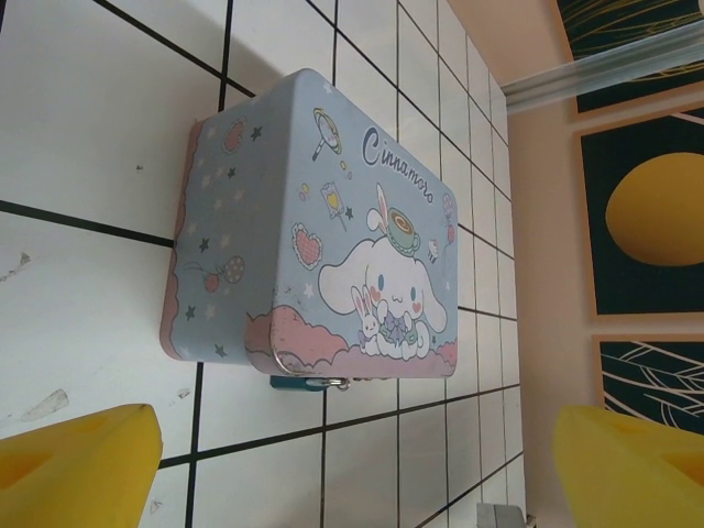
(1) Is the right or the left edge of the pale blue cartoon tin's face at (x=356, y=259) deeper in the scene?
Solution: The right edge.
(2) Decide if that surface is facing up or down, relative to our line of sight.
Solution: Up.
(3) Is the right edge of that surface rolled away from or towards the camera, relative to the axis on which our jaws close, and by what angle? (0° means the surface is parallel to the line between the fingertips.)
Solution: Away from the camera by 55°.
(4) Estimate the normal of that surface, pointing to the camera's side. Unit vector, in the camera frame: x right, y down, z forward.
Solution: x=0.82, y=-0.08, z=-0.57
